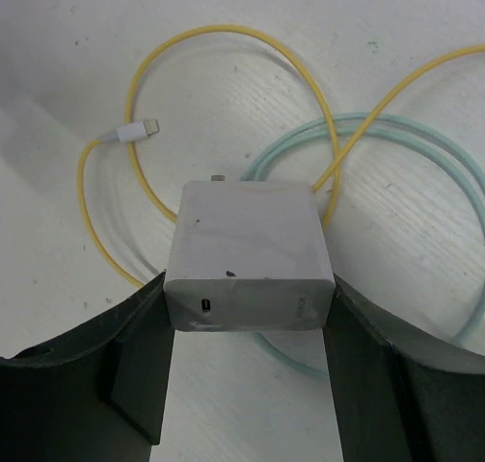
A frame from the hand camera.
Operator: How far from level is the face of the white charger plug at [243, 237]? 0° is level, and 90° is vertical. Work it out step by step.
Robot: Normal (right, down, forward): [0.01, -0.74, -0.67]
Up: [-0.26, 0.03, -0.97]
Result: 51°
